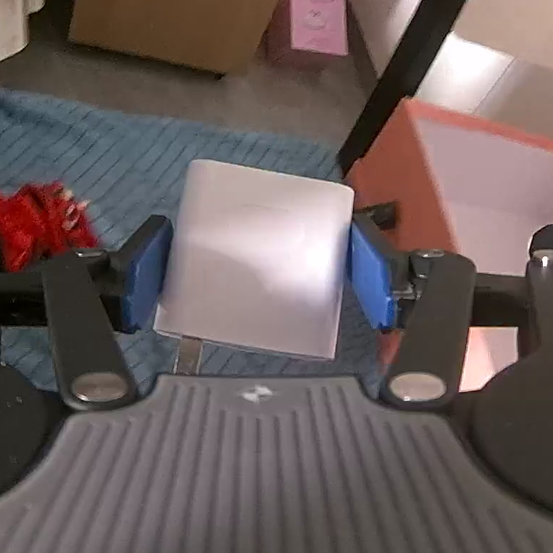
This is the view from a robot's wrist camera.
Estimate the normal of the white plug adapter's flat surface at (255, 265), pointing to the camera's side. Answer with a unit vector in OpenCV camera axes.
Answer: [0.06, -0.09, -0.99]
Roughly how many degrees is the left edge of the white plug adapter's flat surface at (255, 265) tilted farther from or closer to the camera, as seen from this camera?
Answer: 1° closer
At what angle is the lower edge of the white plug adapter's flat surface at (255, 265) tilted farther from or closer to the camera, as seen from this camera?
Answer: 6° closer
